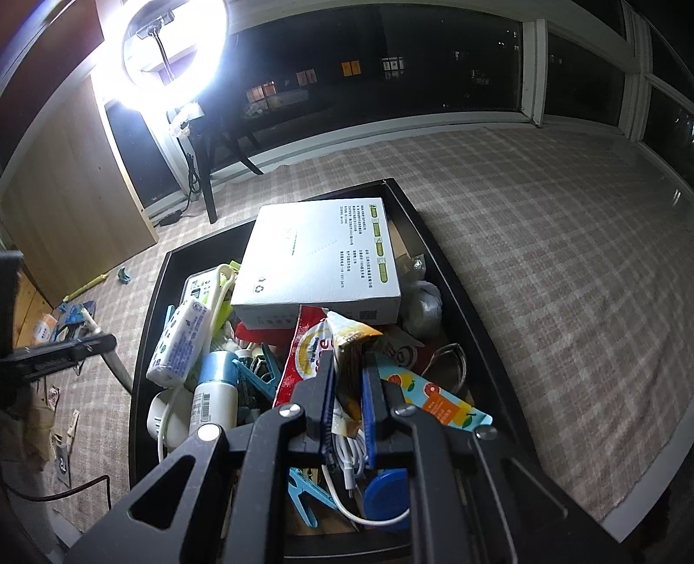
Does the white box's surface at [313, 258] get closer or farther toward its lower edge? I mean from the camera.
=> Closer.
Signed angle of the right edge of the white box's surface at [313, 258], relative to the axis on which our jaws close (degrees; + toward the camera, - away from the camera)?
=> 4
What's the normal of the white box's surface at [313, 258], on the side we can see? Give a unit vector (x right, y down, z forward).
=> [-0.07, -0.64, -0.77]
